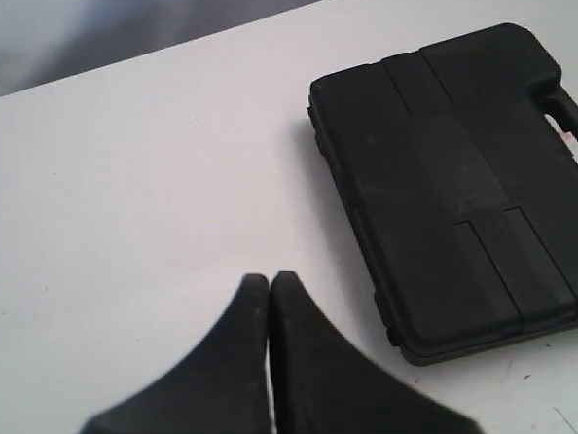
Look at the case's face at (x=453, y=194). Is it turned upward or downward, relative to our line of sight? Up
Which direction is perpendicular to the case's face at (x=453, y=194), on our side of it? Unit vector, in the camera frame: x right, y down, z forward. x=-0.13, y=-0.49, z=-0.86
